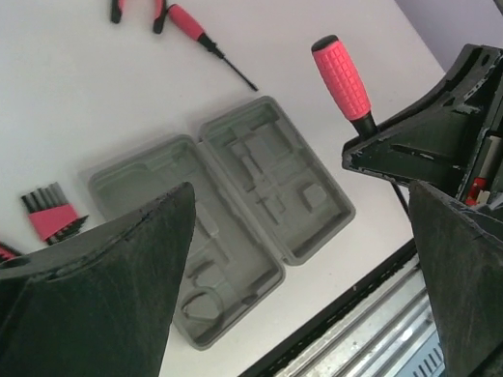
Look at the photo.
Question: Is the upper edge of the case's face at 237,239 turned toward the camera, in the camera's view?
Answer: No

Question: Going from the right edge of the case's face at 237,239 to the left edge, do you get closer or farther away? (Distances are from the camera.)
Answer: Closer

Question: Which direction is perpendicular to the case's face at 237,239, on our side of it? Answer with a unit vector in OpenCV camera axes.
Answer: [0.31, -0.33, -0.89]

